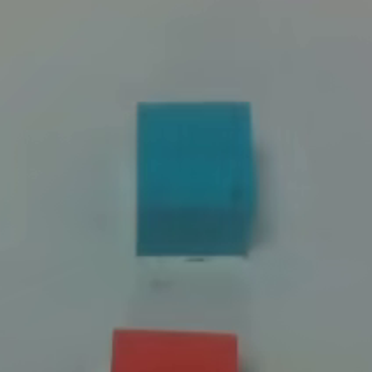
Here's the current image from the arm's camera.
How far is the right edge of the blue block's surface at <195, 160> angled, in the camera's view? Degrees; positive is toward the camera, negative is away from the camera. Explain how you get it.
Normal (right, down, forward): (0.10, -0.49, -0.86)
Result: -7
